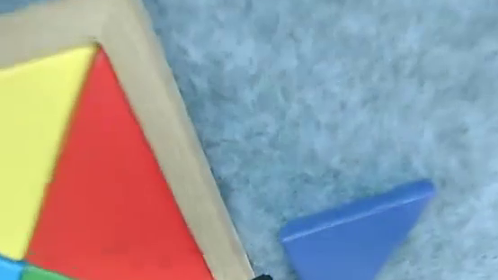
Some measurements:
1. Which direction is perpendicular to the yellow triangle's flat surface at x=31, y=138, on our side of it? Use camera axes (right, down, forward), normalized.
x=-0.05, y=0.37, z=-0.93
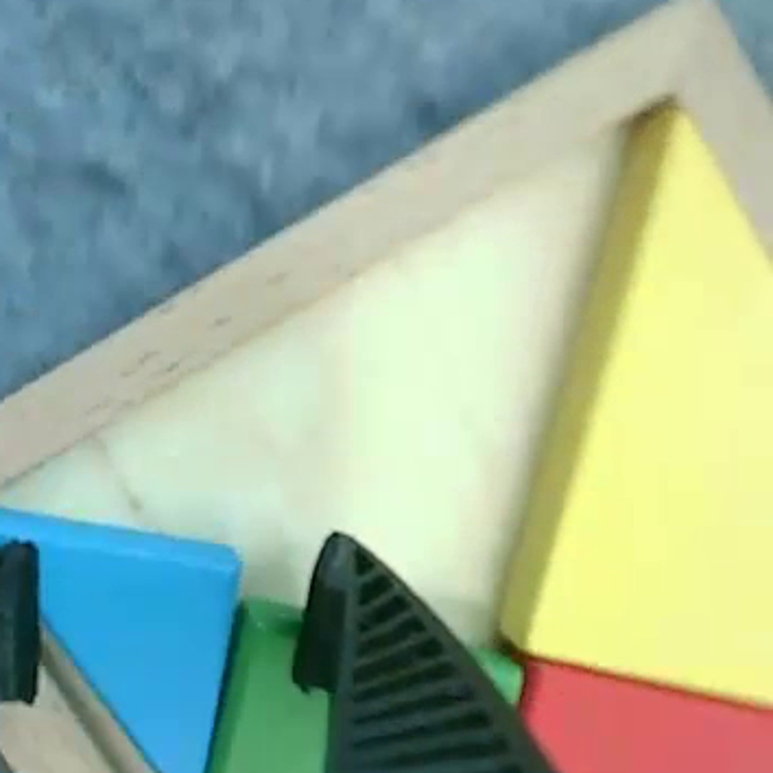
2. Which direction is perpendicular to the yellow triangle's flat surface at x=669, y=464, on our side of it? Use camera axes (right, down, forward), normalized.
x=0.30, y=0.06, z=-0.95
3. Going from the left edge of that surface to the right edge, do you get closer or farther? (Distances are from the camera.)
Farther.
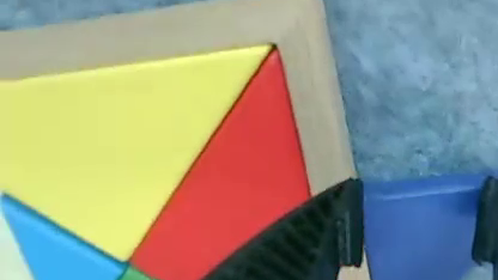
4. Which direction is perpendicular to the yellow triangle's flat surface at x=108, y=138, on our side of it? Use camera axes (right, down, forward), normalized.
x=-0.29, y=0.40, z=-0.87
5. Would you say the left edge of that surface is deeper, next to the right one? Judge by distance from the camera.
Yep.
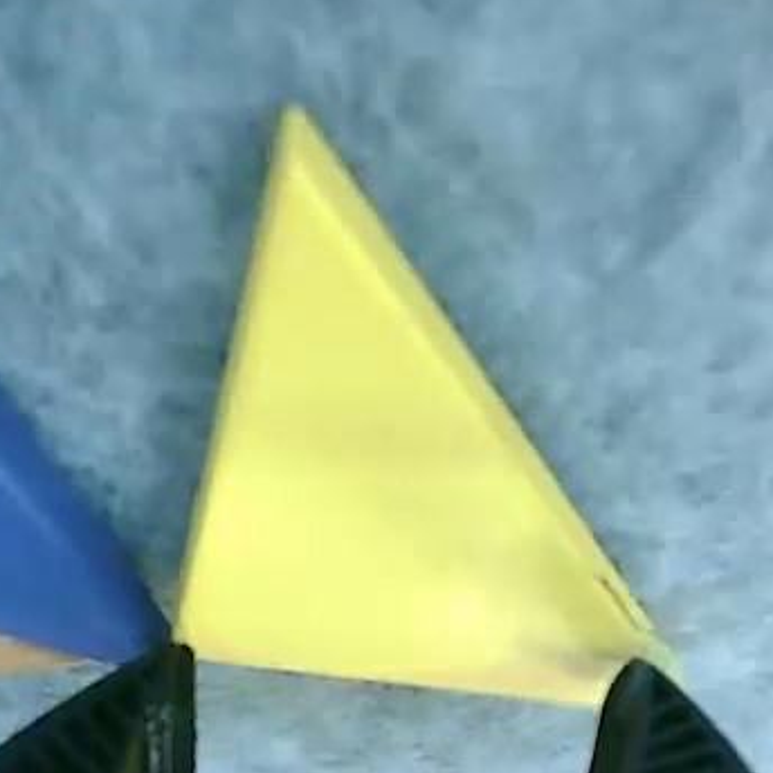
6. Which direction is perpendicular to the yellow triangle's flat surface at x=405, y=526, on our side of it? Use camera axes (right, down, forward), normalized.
x=0.05, y=0.62, z=-0.78
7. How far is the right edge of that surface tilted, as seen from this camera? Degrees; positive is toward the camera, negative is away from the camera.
-5
